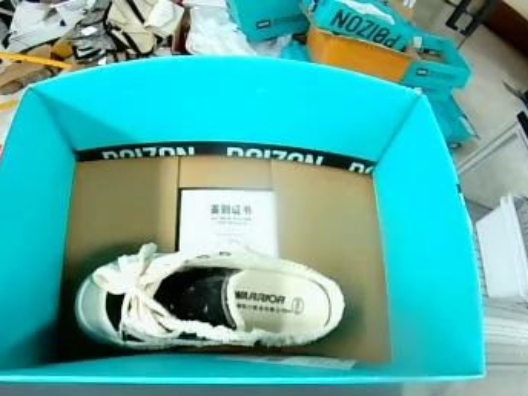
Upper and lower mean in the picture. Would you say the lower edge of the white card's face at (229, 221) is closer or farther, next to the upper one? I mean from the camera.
closer

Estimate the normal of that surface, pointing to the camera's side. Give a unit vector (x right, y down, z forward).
(0.12, -0.46, -0.88)

